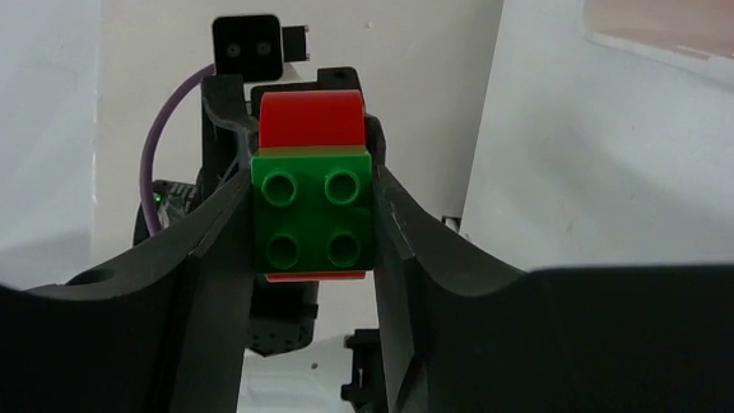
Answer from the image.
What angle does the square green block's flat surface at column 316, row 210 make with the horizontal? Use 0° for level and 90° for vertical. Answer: 88°
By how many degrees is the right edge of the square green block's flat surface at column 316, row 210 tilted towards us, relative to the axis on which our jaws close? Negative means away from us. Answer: 2
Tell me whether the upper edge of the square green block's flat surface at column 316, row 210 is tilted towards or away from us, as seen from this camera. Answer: towards
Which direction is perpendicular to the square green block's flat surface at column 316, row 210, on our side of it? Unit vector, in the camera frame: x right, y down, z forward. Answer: [0.02, 0.17, -0.98]
